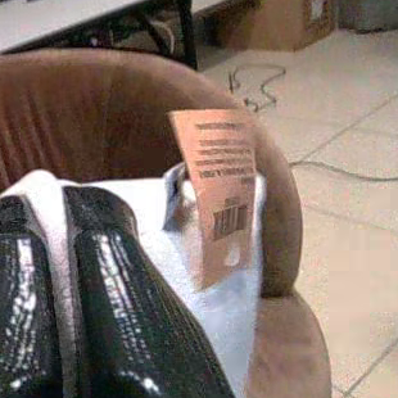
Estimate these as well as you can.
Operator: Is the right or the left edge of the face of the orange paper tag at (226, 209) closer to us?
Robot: left
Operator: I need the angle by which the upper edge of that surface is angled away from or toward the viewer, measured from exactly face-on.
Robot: 1 deg away
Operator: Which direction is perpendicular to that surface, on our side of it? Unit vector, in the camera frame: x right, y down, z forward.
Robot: x=0.82, y=-0.02, z=-0.57
